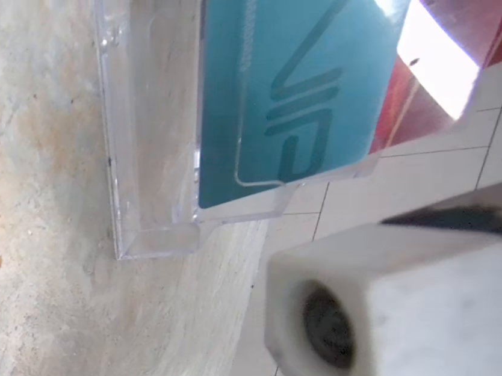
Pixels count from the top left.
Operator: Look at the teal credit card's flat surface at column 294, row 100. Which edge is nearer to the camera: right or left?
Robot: Left
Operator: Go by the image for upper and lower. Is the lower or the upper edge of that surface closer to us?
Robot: Upper
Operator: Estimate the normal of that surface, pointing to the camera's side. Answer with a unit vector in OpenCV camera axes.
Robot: (0.38, 0.41, -0.83)
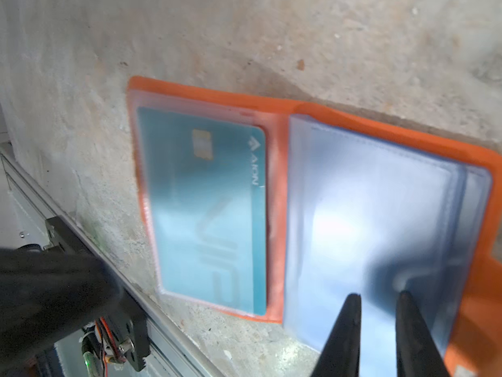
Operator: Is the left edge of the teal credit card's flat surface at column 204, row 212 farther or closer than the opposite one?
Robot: Farther
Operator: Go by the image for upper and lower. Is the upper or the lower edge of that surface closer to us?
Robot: Upper
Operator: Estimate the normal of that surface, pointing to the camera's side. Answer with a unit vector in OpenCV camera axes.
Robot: (-0.54, 0.40, -0.74)
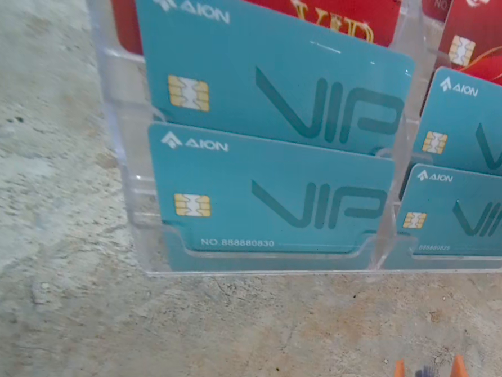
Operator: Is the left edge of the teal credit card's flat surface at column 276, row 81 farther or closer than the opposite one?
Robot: Closer
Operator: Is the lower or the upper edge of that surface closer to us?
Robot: Upper
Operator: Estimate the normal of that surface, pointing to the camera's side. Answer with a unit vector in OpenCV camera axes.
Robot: (0.13, 0.52, -0.85)
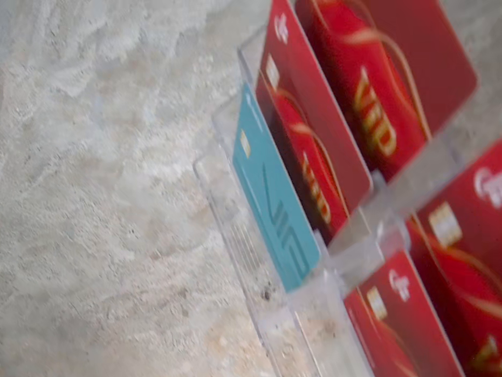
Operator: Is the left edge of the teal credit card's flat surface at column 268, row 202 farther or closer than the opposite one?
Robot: Farther
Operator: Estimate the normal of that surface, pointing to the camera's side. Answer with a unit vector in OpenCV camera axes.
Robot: (-0.91, 0.22, -0.35)
